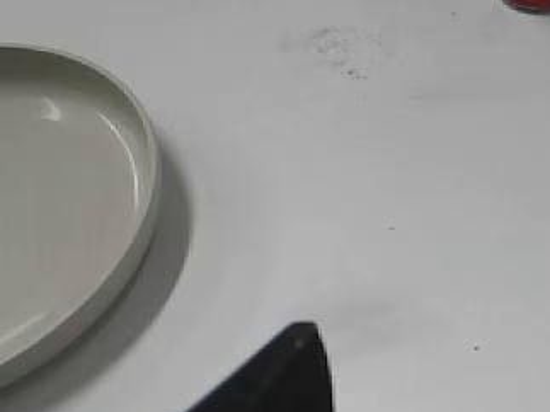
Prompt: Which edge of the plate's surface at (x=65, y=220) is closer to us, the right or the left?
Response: the right edge

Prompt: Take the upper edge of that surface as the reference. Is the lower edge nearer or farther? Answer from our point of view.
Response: nearer

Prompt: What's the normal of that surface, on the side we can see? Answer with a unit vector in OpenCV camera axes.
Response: (-0.32, -0.53, -0.78)

